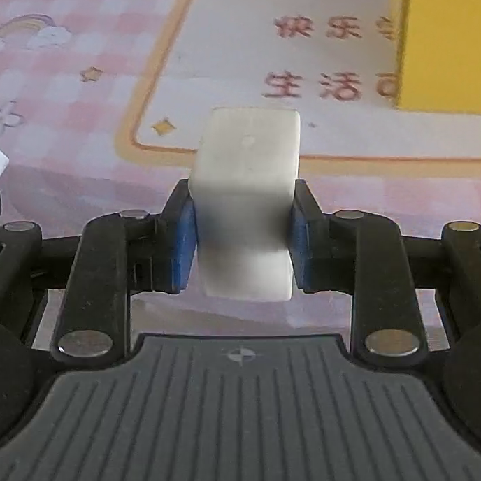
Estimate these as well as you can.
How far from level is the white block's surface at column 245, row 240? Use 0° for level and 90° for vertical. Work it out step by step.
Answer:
Normal (right, down, forward): x=-0.12, y=0.67, z=-0.73
Up: x=-0.12, y=-0.49, z=-0.86
Result: 72°
